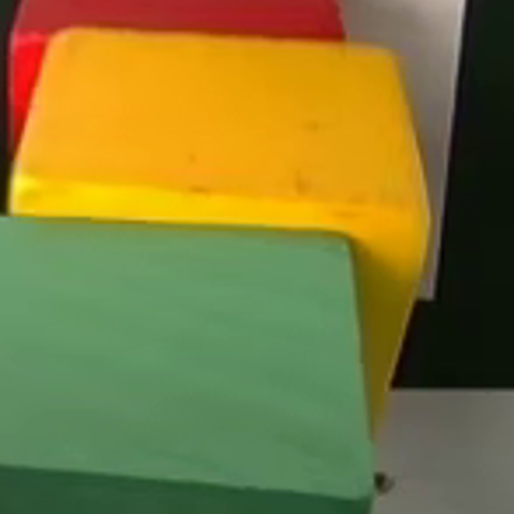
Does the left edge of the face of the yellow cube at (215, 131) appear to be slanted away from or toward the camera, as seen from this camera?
toward
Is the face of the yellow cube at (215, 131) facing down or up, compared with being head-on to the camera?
up
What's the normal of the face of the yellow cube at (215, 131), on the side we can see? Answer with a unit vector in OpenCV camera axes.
x=0.12, y=-0.85, z=-0.51
